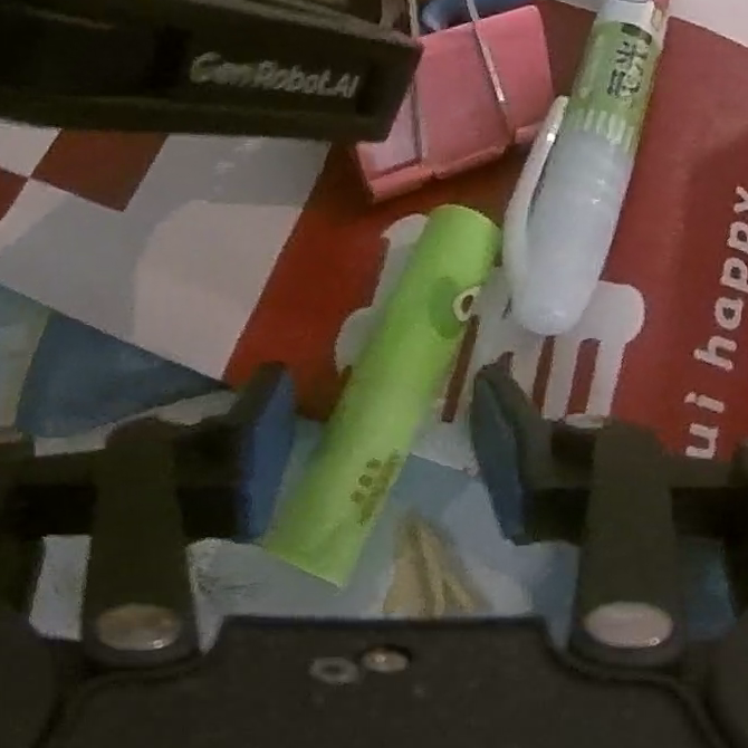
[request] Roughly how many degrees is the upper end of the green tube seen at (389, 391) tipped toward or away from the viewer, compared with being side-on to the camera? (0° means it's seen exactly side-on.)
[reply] 13° away
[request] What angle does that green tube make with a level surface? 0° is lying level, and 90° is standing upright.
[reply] 2°
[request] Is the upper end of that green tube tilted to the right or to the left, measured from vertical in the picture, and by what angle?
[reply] 26° right
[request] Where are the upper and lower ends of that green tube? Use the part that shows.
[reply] (475, 211) and (301, 569)
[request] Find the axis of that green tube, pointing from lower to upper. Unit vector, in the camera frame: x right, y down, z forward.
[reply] x=0.43, y=-0.87, z=0.22
